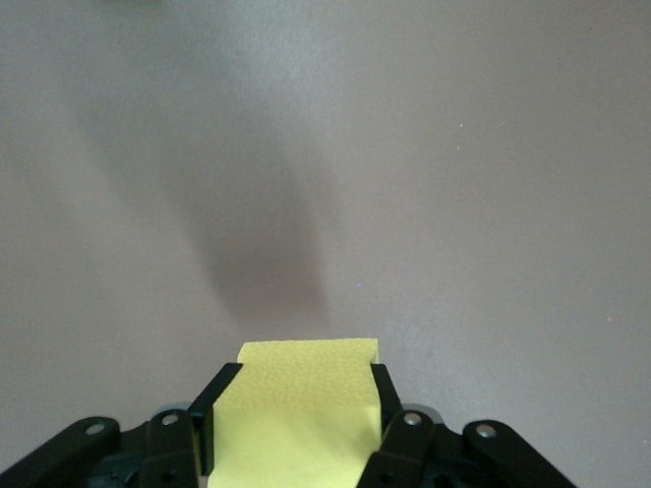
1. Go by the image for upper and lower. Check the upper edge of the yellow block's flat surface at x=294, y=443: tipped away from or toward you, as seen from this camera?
Toward me.
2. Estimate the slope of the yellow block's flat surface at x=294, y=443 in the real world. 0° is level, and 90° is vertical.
2 degrees.
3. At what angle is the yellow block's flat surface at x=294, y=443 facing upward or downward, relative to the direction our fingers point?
2 degrees downward.
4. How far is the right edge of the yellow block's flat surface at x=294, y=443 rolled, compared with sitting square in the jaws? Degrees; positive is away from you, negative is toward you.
0
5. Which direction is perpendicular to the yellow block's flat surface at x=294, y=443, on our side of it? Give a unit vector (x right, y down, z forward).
(-0.01, 0.12, -0.99)
